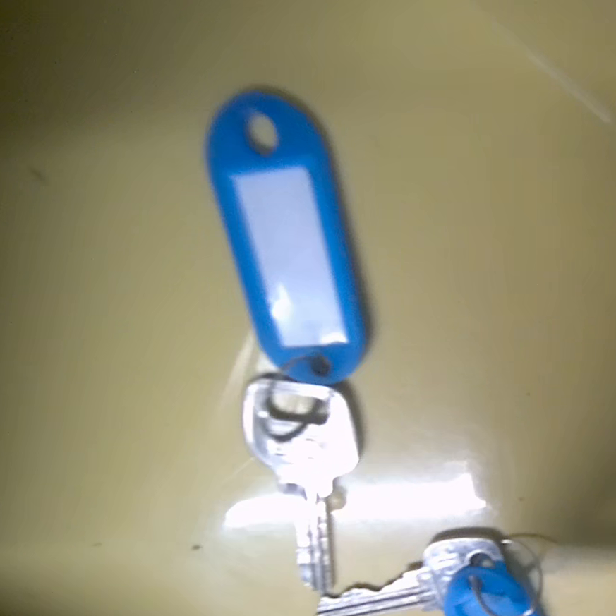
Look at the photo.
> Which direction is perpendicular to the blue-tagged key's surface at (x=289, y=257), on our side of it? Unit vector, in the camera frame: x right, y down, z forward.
(-0.40, 0.17, -0.90)
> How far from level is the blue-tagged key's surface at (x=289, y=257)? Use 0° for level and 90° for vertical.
4°
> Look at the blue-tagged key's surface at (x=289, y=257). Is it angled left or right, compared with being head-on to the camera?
left
